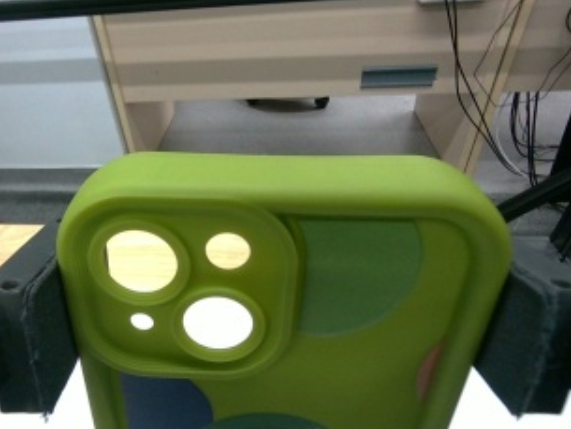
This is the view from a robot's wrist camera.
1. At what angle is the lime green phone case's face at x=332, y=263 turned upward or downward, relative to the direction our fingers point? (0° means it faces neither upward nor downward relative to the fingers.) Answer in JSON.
{"direction": "down", "degrees": 6}
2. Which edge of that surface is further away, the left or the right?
Right
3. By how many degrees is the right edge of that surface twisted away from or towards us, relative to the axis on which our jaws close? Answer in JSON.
{"direction": "towards", "degrees": 2}
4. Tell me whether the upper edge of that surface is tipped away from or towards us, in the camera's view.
Towards
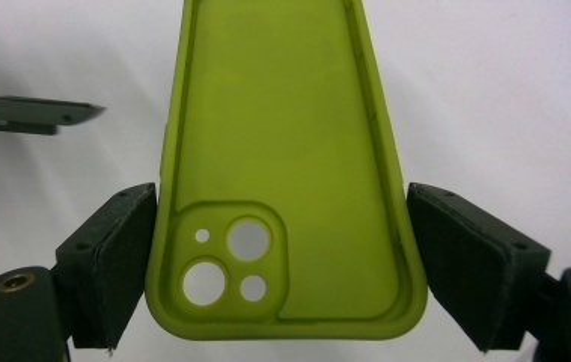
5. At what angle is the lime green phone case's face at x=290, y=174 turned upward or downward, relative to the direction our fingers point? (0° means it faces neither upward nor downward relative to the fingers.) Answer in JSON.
{"direction": "up", "degrees": 42}
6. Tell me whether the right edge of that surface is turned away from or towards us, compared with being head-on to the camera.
Away
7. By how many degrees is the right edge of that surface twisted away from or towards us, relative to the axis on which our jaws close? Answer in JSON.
{"direction": "away", "degrees": 1}
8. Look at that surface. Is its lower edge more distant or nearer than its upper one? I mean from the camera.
Nearer
